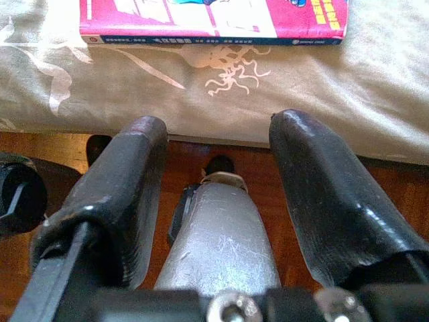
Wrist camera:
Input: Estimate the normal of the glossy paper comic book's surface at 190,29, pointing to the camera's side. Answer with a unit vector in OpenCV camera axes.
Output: [-0.05, 0.08, -1.00]
